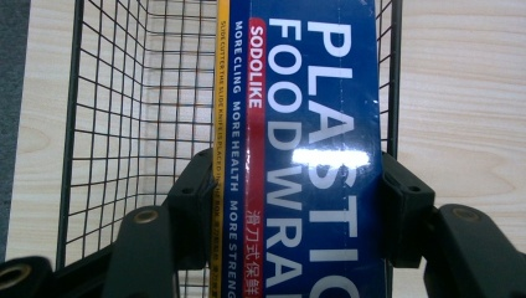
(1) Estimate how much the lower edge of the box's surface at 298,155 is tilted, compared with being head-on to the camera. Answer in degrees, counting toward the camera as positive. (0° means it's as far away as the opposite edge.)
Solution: 5
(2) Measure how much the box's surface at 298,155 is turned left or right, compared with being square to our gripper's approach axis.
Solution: 4 degrees right
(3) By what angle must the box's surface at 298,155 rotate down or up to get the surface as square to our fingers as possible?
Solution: Turn it 24 degrees down
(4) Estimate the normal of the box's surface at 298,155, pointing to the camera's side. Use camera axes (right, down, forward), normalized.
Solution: [0.06, -0.11, -0.99]
